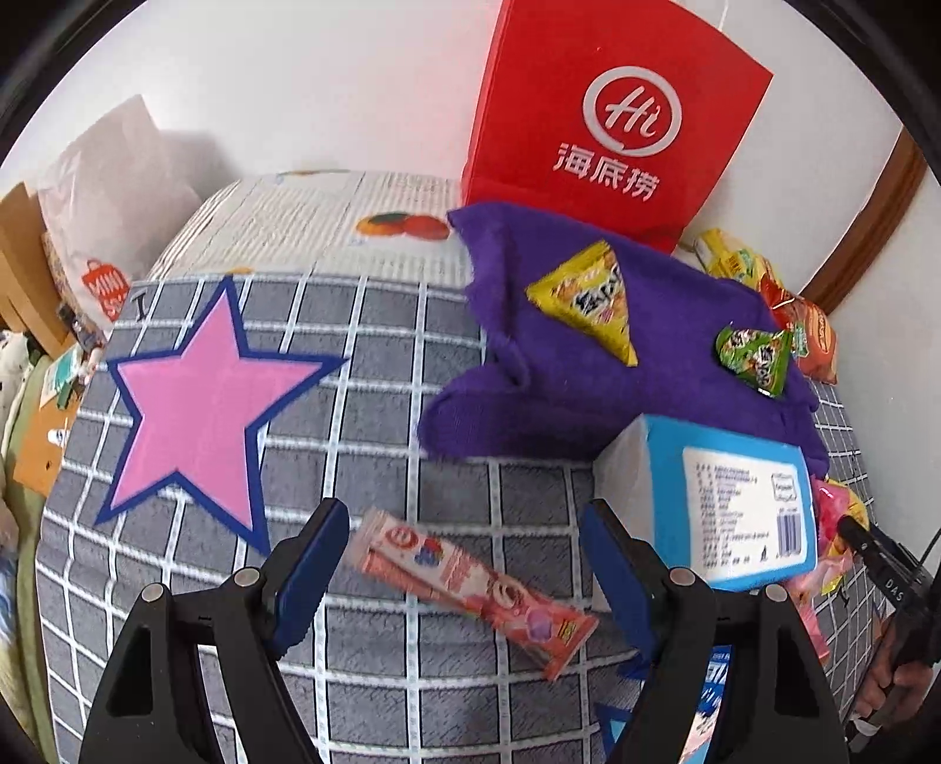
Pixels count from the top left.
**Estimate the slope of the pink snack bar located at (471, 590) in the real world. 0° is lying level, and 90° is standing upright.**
7 deg

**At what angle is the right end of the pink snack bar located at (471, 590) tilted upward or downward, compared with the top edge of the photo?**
28 deg down

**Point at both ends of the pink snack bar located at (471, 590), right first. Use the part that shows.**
(587, 643) and (360, 524)

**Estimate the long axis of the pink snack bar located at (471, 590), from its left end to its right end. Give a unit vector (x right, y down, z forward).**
(0.84, 0.54, -0.02)

